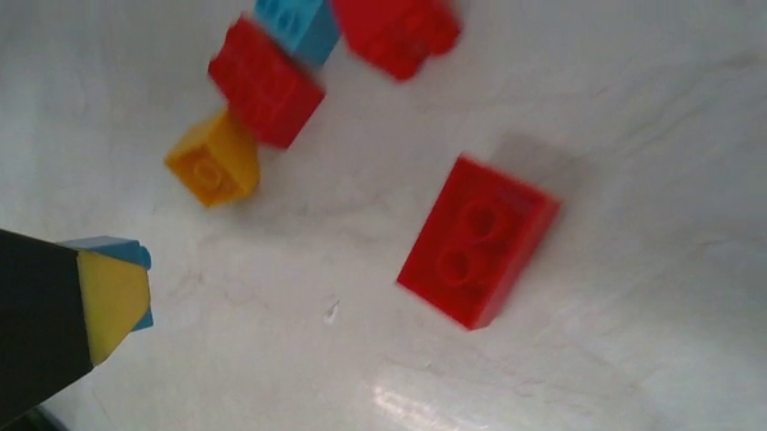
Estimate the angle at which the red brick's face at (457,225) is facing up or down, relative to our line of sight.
up by 5 deg
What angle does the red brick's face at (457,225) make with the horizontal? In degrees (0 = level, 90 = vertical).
2 deg
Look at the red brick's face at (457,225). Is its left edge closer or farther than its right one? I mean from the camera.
farther
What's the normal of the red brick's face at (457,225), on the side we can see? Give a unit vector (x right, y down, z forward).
[-0.49, -0.10, -0.87]
